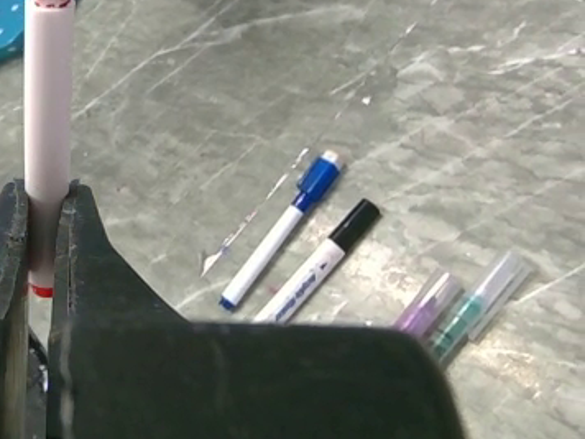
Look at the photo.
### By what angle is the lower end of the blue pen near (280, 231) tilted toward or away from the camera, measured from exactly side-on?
4 degrees toward the camera

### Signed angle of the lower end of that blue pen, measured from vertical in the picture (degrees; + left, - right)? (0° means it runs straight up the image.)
37

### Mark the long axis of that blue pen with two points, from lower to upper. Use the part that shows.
(223, 307) and (338, 154)

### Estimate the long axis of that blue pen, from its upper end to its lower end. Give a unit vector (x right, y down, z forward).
(-0.59, 0.80, -0.10)

